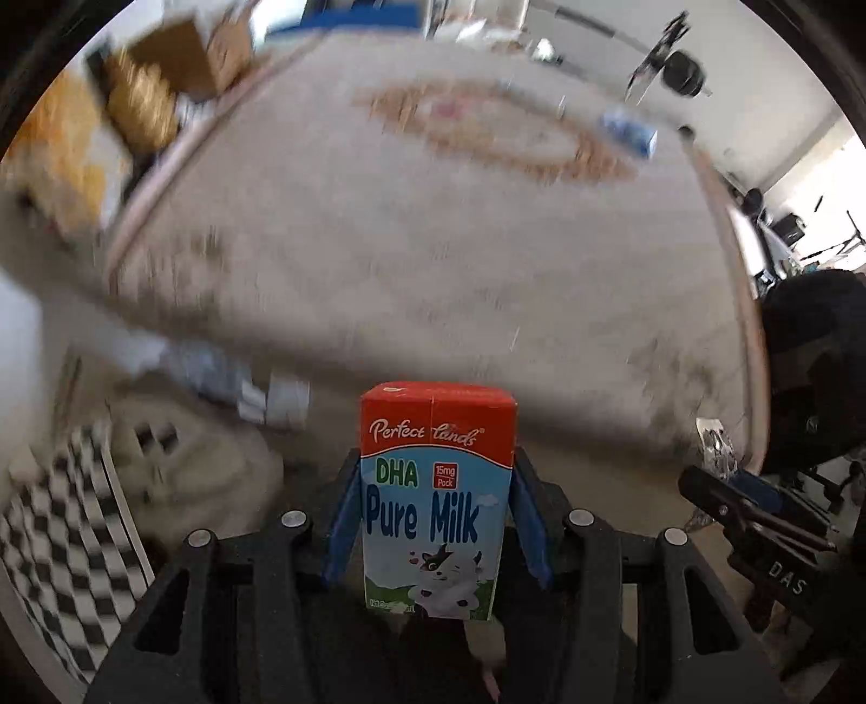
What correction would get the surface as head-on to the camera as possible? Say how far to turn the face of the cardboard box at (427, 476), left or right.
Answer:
Turn it 6 degrees right.
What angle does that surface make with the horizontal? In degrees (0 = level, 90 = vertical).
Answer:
16 degrees.
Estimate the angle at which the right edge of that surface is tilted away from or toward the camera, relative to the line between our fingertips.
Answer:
5 degrees toward.
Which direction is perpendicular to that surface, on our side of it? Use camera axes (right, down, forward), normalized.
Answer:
[-0.09, -0.08, -0.99]
